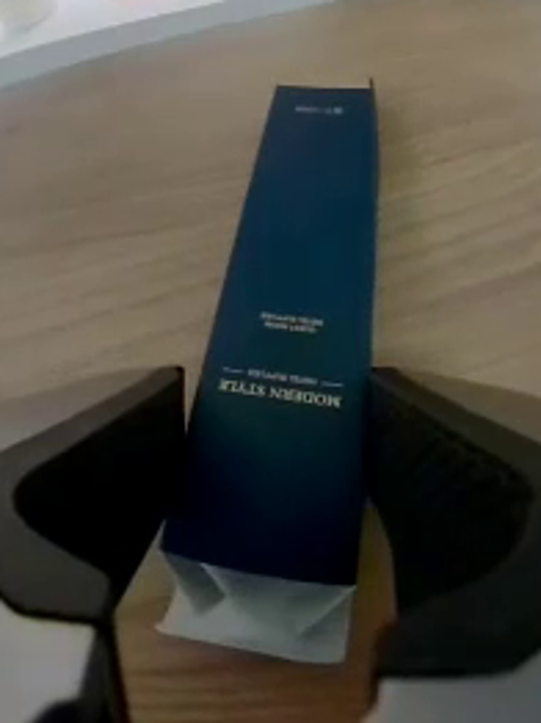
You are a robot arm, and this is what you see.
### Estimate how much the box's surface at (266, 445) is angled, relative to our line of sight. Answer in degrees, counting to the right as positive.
-6

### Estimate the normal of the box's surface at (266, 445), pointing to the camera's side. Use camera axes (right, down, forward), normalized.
(-0.09, -0.17, -0.98)

